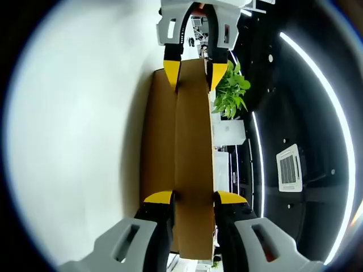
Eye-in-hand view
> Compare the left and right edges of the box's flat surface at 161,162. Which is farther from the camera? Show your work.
Normal (right, down, forward): (-0.40, -0.32, -0.86)
Result: Left.
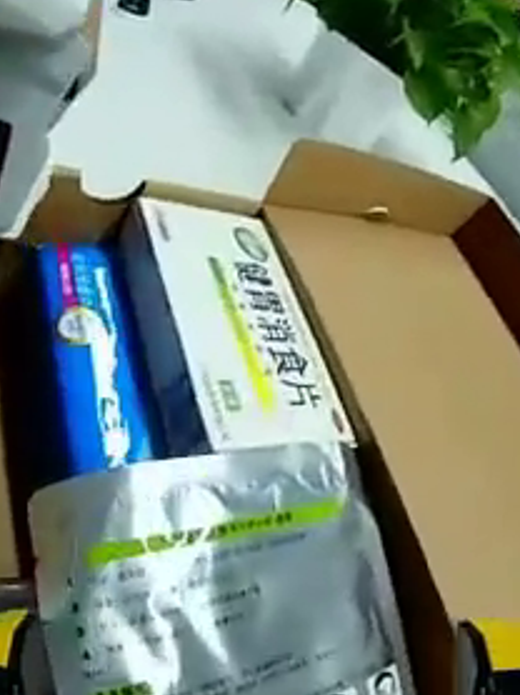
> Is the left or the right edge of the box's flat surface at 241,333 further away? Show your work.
Normal (right, down, forward): (0.50, -0.57, -0.65)
Result: Right.
